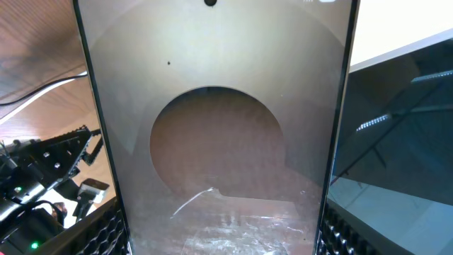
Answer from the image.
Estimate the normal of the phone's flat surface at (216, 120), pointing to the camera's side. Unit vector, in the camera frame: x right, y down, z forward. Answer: (-0.06, 0.31, -0.95)
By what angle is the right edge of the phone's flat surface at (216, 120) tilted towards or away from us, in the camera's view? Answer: 6° towards
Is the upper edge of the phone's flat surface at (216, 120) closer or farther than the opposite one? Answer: Closer
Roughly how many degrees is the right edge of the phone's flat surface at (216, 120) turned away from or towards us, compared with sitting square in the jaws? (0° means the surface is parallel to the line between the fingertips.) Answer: 3° towards
